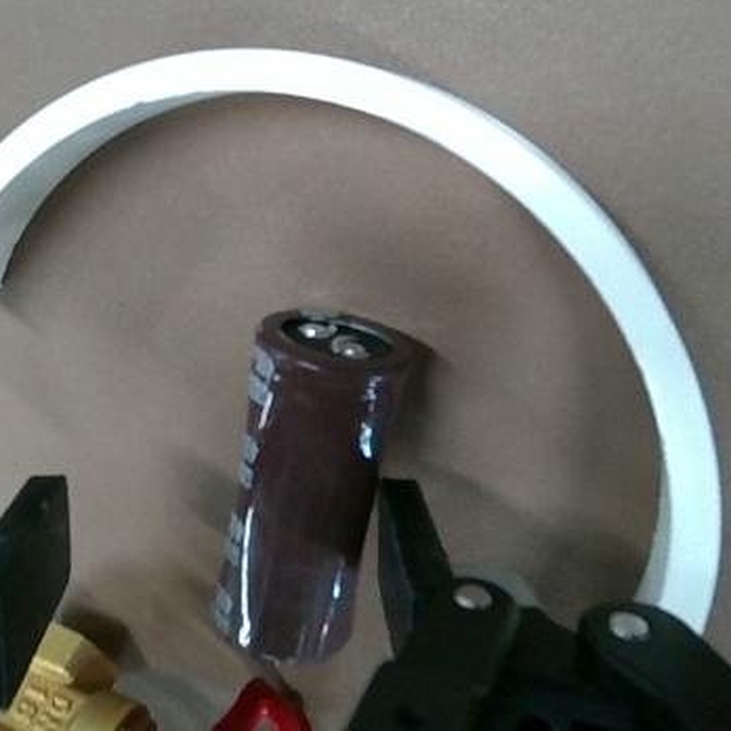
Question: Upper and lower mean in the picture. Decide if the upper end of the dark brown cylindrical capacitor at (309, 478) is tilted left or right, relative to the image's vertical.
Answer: right

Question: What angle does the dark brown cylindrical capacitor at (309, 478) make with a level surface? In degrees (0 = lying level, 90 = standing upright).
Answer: 4 deg

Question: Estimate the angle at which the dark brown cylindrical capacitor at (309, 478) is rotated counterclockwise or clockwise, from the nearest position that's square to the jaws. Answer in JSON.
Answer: {"direction": "clockwise", "degrees": 11}

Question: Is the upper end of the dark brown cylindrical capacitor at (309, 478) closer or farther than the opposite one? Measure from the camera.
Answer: closer

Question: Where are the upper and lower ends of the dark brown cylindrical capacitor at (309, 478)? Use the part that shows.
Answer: (339, 313) and (274, 661)

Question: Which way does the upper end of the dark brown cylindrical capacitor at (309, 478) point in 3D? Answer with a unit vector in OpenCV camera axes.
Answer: (0.19, -0.93, -0.30)

